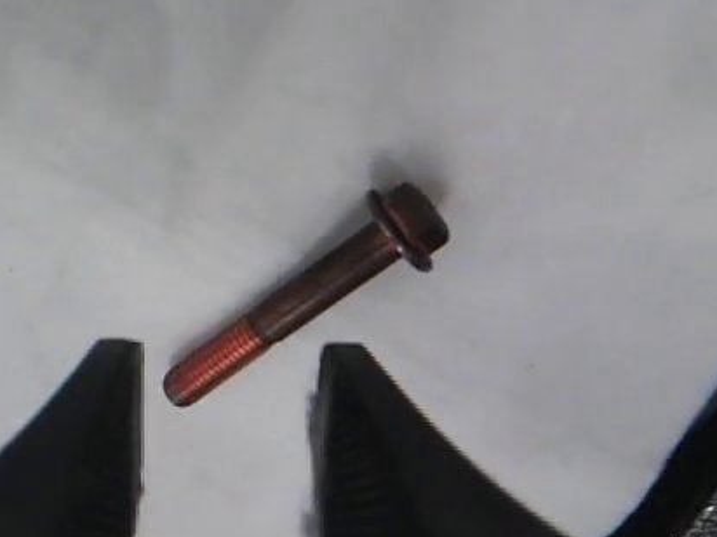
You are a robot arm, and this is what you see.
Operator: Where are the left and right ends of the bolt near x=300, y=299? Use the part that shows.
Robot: x=166, y=395 and x=434, y=204
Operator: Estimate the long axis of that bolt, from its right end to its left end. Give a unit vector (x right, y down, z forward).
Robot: (-0.79, 0.57, 0.22)
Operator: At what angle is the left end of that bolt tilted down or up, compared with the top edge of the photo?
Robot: down by 35 deg
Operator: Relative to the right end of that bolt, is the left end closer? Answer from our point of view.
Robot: no
